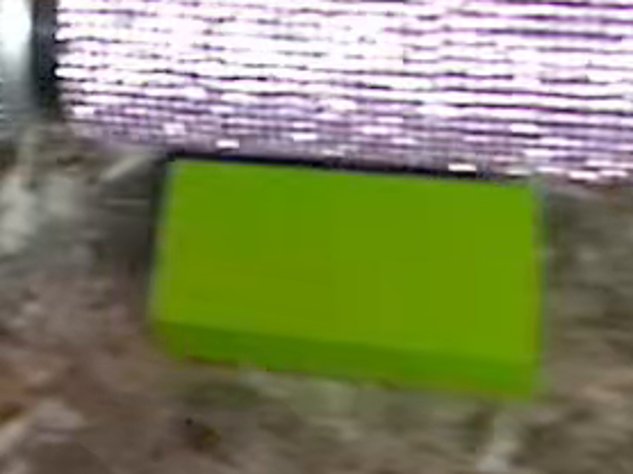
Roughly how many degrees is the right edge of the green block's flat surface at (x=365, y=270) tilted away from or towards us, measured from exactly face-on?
5° towards us
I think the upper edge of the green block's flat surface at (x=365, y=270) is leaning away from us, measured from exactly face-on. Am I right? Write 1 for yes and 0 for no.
1
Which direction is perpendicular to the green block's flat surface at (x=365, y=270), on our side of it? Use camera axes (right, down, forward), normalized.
x=-0.11, y=-0.41, z=-0.91
